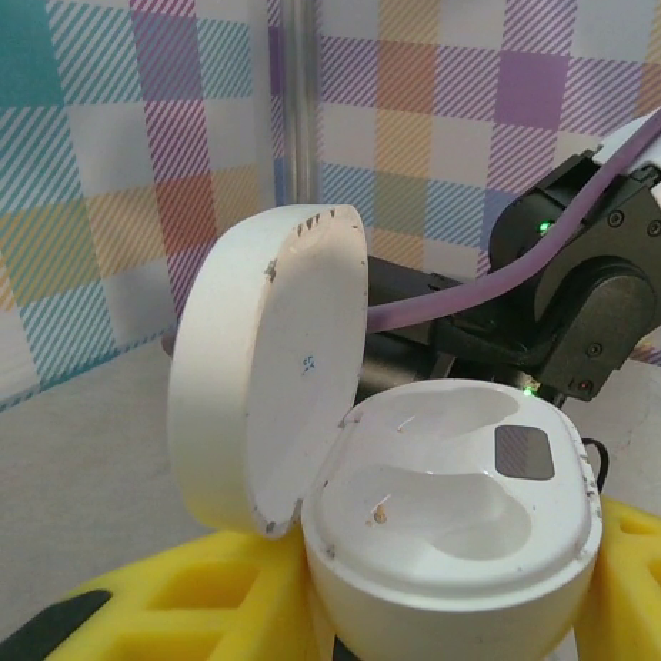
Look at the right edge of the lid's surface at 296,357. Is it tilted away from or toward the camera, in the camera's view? away
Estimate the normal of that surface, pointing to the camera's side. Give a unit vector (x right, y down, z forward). [0.94, 0.07, -0.33]
